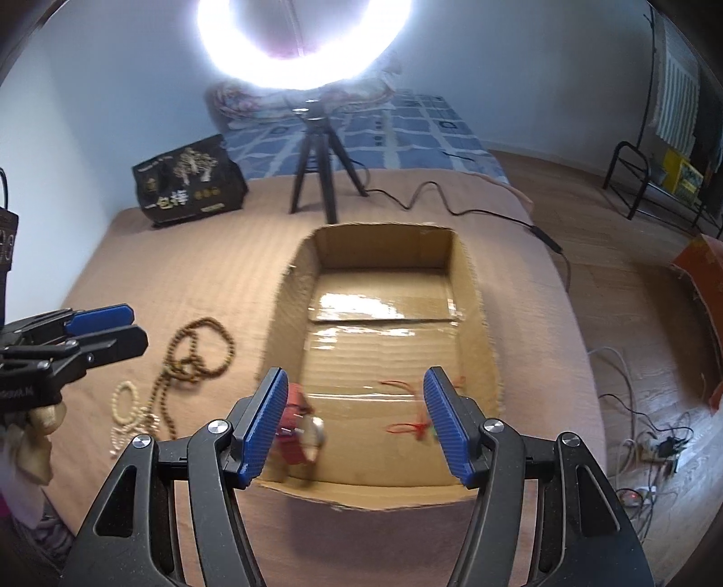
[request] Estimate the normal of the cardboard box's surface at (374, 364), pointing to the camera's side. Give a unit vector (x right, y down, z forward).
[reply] [-0.08, -0.63, -0.77]
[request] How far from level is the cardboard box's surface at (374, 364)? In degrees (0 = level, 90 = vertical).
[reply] 1°
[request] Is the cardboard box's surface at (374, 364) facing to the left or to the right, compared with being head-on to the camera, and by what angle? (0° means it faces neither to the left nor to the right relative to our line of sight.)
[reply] to the left by 2°
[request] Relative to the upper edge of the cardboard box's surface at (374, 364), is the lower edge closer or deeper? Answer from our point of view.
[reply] closer
